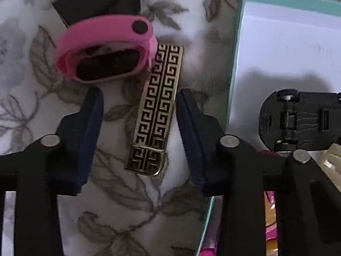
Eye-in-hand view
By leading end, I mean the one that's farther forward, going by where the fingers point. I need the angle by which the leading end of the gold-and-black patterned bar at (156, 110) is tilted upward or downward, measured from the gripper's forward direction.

49° upward

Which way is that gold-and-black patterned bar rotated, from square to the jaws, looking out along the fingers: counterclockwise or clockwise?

Clockwise

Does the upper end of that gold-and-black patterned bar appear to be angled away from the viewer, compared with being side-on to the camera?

Yes

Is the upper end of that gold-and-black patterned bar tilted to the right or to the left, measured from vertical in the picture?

To the right

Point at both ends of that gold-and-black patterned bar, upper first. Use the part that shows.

(170, 44) and (141, 175)

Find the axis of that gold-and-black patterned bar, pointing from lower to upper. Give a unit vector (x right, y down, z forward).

[0.19, -0.98, 0.08]

